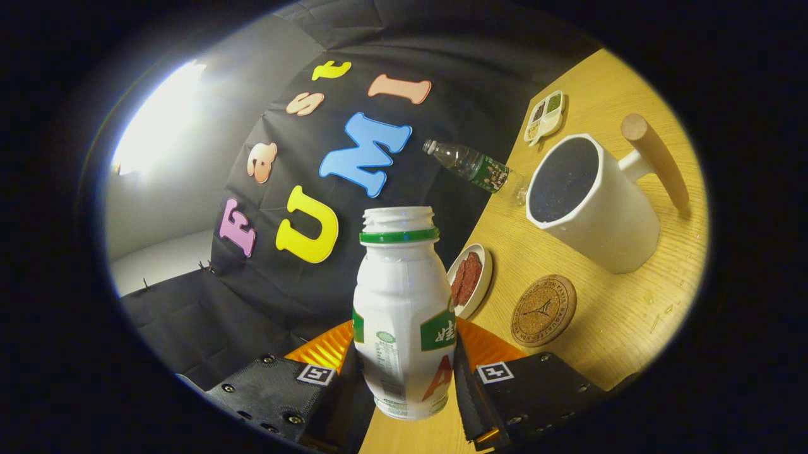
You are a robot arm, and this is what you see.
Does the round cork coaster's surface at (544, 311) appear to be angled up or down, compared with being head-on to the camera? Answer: Up.
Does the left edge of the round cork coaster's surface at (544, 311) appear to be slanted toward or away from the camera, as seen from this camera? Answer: Away.
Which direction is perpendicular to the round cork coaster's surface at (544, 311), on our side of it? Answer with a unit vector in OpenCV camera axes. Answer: (-0.90, -0.43, 0.10)
